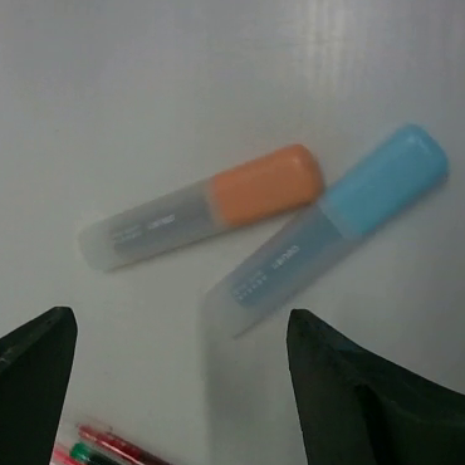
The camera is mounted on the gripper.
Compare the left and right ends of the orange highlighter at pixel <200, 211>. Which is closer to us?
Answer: right
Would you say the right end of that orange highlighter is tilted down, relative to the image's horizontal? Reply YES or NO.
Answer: NO
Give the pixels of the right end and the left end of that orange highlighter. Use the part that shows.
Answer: <319, 166> and <84, 256>
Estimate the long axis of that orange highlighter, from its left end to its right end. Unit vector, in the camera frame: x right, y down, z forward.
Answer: [0.84, -0.28, -0.47]
